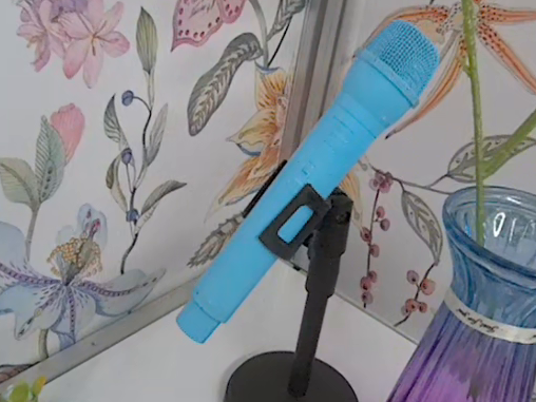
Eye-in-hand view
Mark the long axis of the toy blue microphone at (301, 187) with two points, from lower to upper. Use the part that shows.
(187, 335) and (421, 32)

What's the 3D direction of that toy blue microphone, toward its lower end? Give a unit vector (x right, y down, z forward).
[-0.63, 0.77, 0.12]

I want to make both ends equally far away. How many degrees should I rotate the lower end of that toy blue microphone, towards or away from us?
turn it towards us by 5°

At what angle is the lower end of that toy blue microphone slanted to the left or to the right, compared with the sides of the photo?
to the left by 38°

